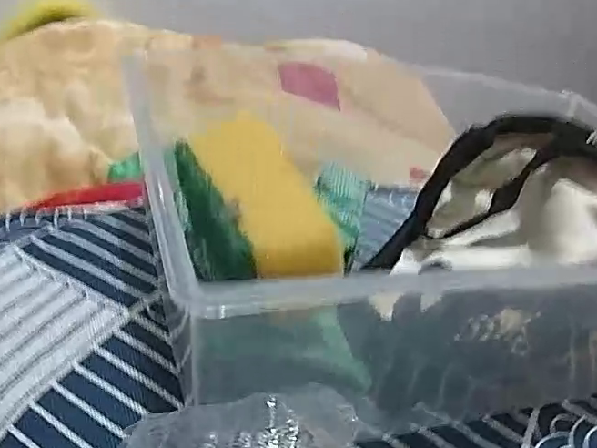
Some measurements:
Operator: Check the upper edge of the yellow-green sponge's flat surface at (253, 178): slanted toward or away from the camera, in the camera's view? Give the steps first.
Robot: Normal (right, down, forward): x=0.03, y=-0.73, z=-0.68
Result: Away
